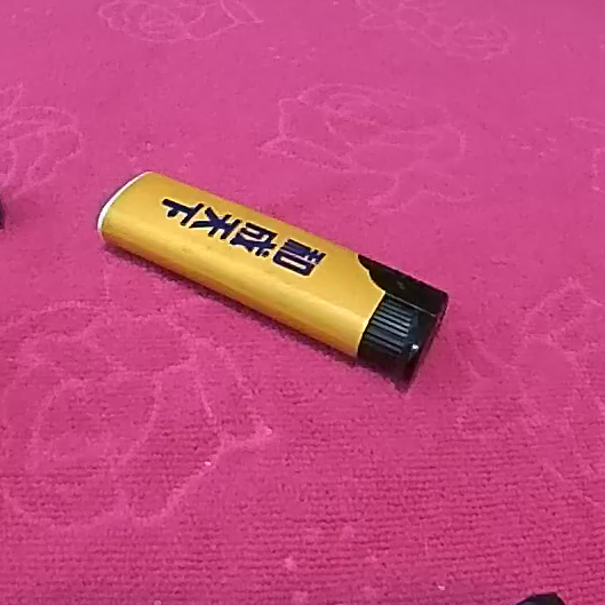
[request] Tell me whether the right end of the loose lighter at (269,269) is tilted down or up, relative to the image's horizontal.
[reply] Down
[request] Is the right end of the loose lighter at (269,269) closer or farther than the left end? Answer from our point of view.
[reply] Closer
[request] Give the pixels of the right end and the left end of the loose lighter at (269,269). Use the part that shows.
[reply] (432,346) and (104,198)
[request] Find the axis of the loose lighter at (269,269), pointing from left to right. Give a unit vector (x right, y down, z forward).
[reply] x=0.87, y=0.41, z=-0.26
